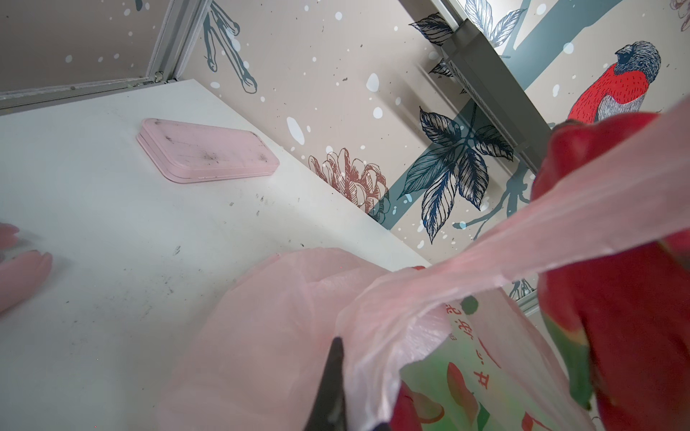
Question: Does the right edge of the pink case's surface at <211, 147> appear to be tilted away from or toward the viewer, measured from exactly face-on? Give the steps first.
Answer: Normal (right, down, forward): [0.64, -0.65, -0.42]
Result: Away.

